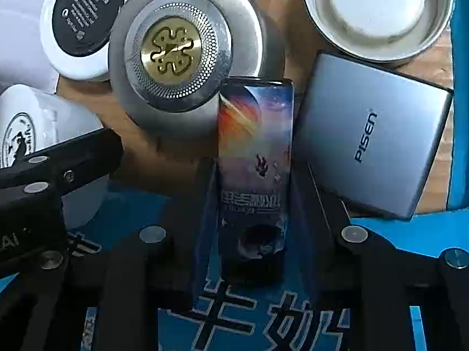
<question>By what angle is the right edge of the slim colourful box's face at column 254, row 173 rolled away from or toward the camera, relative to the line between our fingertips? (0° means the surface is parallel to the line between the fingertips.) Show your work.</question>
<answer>Normal (right, down, forward): [-0.14, 0.34, -0.93]
Line between the fingertips: [1.00, 0.01, -0.05]
Result: 5° toward the camera</answer>
